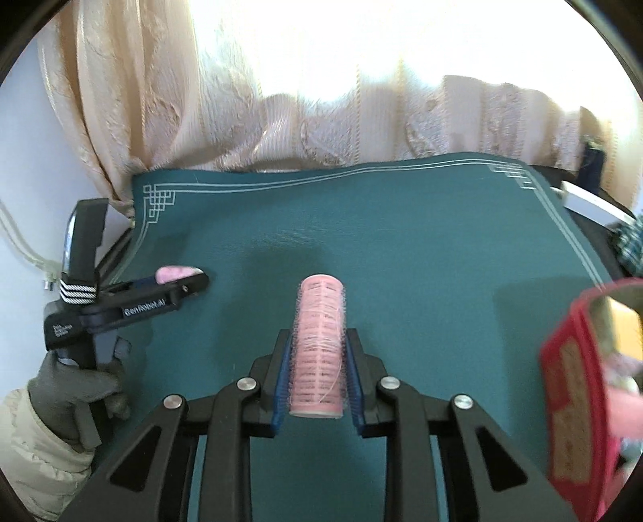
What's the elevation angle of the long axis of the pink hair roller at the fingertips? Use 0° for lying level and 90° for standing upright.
6 degrees

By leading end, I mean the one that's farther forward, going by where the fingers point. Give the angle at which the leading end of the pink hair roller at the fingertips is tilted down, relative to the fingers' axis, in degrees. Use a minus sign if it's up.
-37

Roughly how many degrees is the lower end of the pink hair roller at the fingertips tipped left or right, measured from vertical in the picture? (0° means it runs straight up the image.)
2 degrees left

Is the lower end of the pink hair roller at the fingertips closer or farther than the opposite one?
Closer

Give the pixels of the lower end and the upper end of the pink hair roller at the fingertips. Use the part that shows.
column 316, row 417 and column 321, row 274

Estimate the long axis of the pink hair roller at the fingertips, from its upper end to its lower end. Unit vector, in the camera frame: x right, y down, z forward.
x=-0.03, y=0.76, z=-0.65

